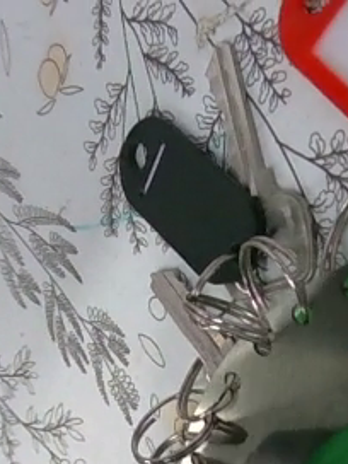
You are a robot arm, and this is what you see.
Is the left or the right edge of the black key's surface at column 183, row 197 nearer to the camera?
The right edge
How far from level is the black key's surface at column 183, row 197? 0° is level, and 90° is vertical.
6 degrees
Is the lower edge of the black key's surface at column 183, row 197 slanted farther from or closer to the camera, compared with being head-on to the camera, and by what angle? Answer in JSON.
{"direction": "closer", "degrees": 6}
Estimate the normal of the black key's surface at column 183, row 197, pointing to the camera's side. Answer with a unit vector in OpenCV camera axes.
[-0.73, -0.03, -0.68]
